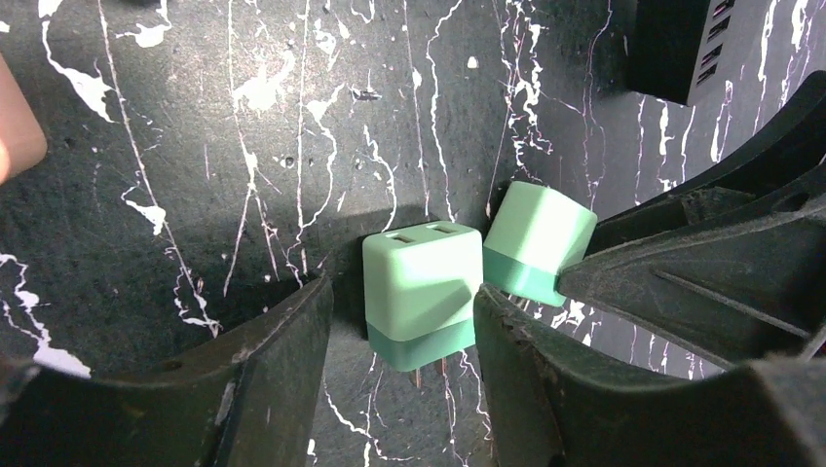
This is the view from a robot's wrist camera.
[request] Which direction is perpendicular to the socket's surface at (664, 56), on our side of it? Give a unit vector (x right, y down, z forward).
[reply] [-0.82, 0.54, -0.20]
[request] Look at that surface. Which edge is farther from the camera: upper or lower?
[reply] Lower
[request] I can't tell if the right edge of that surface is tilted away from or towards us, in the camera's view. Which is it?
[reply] Towards
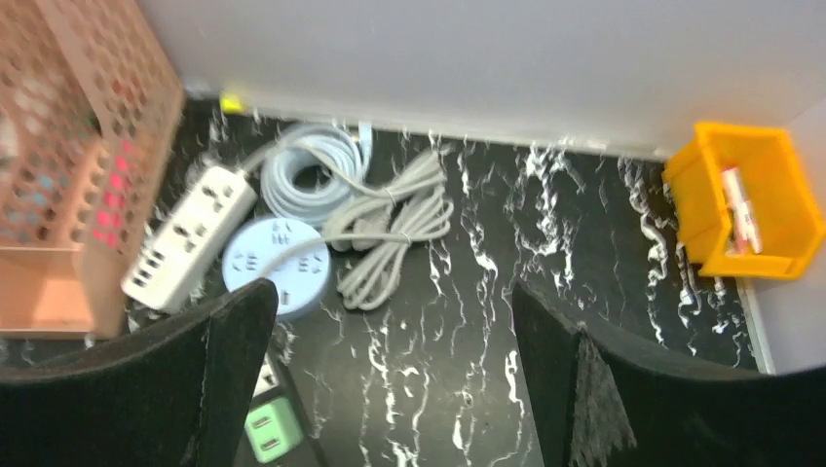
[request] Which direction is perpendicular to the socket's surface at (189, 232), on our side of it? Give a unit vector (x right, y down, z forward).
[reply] [0.00, -0.33, -0.94]
